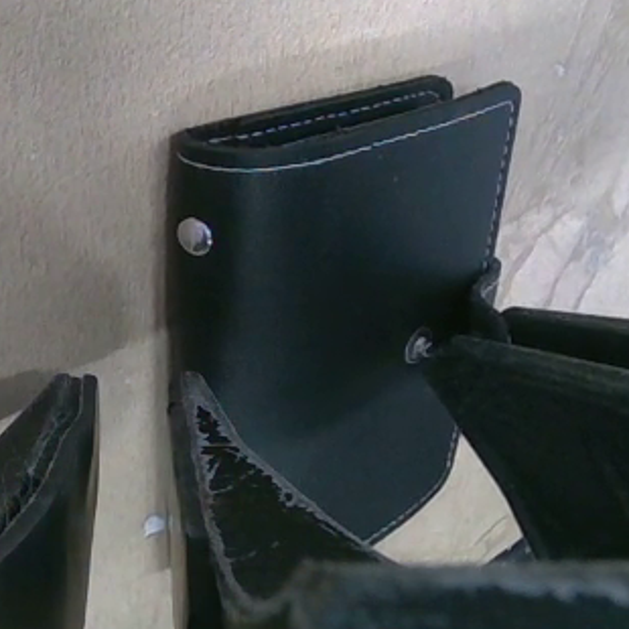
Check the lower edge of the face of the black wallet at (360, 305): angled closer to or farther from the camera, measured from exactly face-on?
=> farther from the camera
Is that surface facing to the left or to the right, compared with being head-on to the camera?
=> to the right
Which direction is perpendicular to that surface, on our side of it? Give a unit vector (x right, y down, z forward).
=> (0.67, 0.42, -0.62)
